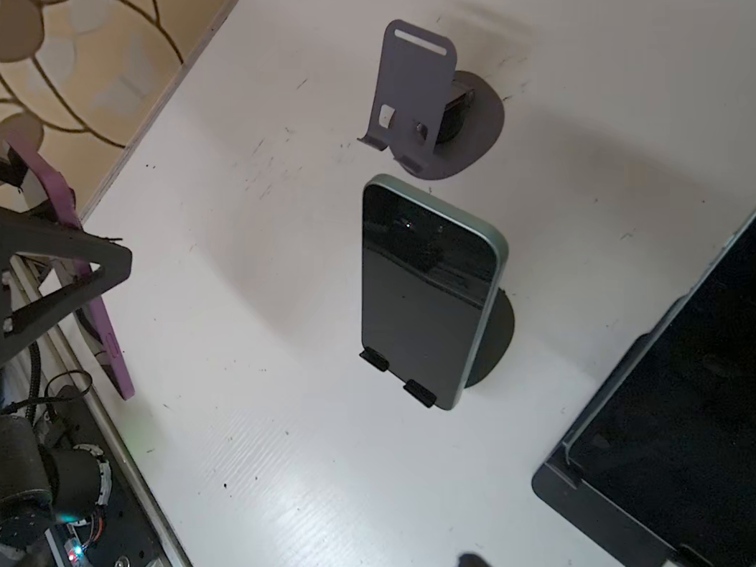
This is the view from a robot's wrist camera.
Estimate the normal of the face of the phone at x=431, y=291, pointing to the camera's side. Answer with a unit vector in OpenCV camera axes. [-0.61, 0.61, -0.51]
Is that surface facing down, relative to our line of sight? Yes
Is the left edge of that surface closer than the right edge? No
